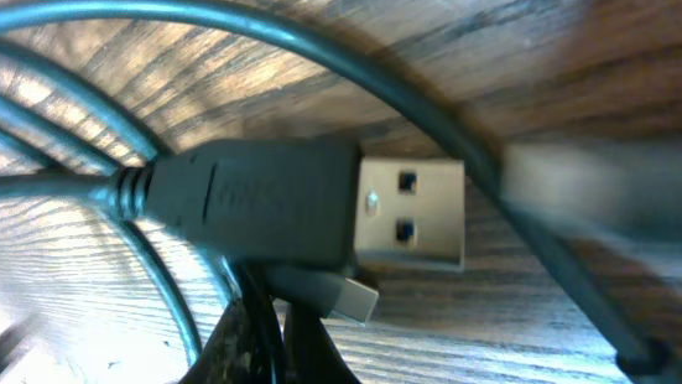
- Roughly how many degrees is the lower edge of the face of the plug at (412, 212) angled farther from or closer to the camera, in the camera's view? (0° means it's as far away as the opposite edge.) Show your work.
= Normal (right, down, forward): [-0.21, -0.07, -0.97]
Result: 1 degree closer to the camera
